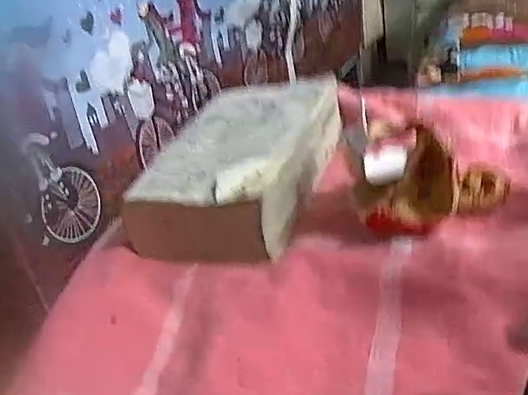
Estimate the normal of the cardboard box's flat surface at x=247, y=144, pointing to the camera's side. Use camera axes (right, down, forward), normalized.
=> x=-0.28, y=-0.83, z=-0.47
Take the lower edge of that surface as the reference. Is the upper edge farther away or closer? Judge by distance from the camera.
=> farther away
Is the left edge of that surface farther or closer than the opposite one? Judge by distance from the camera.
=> farther
